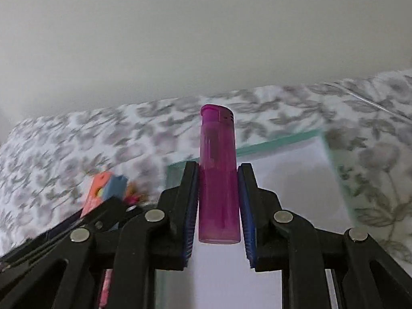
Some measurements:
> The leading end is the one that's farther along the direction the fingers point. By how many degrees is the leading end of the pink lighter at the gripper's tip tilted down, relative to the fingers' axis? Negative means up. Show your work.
Ends: upper [218, 104]; lower [218, 244]
Axis, lower to upper (right, down, forward): [0.03, -0.85, 0.53]
Fingers: [0.03, -0.45, 0.89]
Result: -32
